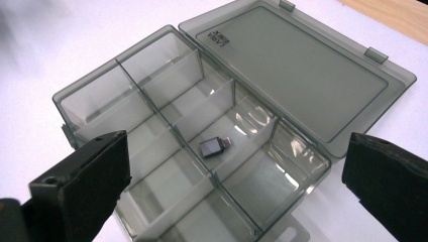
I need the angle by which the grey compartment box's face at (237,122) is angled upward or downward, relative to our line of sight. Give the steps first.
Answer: Normal (right, down, forward): [-0.11, -0.45, -0.89]
Result: 26 degrees up
